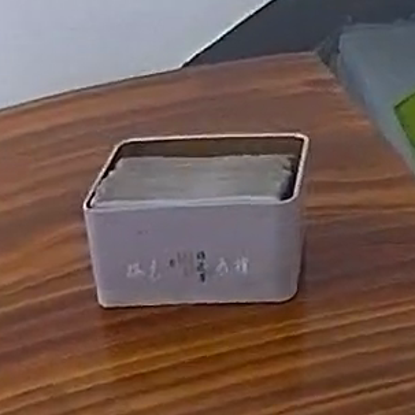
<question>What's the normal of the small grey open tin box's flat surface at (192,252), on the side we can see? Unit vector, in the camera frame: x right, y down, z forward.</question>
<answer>(-0.15, 0.48, -0.87)</answer>
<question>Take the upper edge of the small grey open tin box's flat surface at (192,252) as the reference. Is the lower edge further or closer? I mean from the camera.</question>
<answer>further</answer>
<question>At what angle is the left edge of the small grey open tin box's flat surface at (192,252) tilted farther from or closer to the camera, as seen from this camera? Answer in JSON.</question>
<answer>{"direction": "farther", "degrees": 11}</answer>
